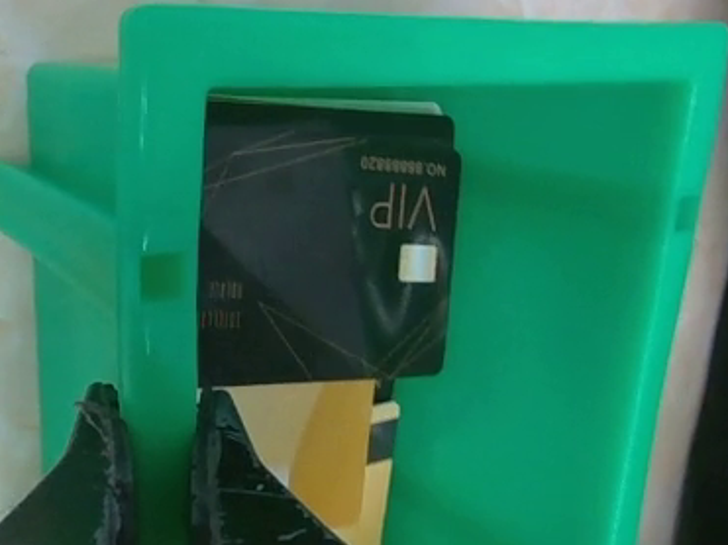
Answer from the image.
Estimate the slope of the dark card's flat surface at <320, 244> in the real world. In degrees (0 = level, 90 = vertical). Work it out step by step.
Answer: Normal (right, down, forward): [0.60, 0.17, -0.78]
Up: [0.63, 0.24, -0.74]
Result: 5 degrees
